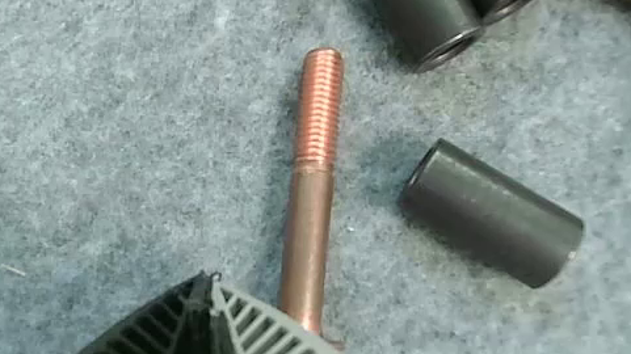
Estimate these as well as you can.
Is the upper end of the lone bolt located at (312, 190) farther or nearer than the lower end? farther
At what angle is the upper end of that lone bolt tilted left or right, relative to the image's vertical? right by 5°
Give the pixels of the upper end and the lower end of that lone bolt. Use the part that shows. (325, 48) and (299, 330)
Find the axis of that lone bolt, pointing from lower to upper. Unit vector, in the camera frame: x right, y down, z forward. [0.08, -0.97, 0.22]
